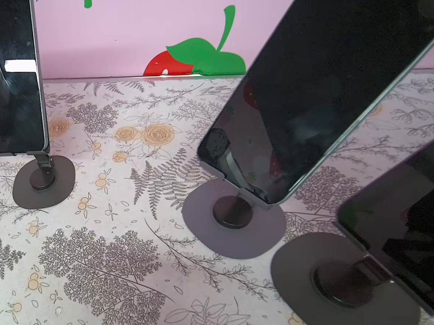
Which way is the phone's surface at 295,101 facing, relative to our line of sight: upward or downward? Up
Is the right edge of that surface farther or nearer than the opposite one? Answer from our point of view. Nearer
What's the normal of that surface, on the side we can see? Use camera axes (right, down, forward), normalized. x=-0.32, y=-0.10, z=-0.94
